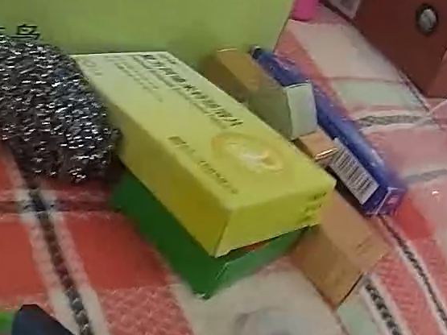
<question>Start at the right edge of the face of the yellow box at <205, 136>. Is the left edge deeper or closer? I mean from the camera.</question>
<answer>Closer</answer>
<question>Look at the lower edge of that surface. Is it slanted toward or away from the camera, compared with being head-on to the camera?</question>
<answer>Toward the camera</answer>
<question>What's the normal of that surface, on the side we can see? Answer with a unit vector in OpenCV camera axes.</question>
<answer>(0.32, -0.83, -0.46)</answer>
